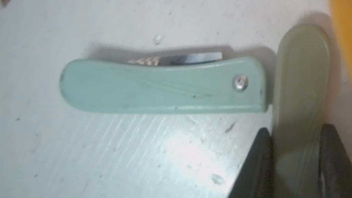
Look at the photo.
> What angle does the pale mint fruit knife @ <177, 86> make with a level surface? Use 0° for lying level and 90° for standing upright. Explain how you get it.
Ends: left <57, 91>; right <266, 83>
Axis, right to left (right, down, forward): [-0.89, -0.03, 0.46]
Up: [-0.46, 0.18, -0.87]
Result: 0°
